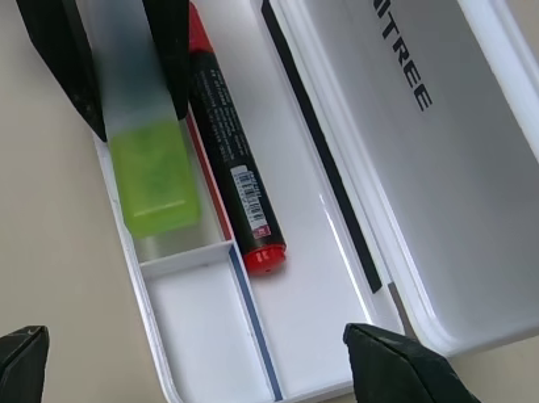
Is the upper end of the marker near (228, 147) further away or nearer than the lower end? Further away
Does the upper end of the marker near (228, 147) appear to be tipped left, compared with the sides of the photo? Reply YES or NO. YES
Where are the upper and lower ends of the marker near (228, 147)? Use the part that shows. (183, 6) and (267, 273)
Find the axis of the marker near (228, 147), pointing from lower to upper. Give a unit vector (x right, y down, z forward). [-0.30, -0.86, 0.41]
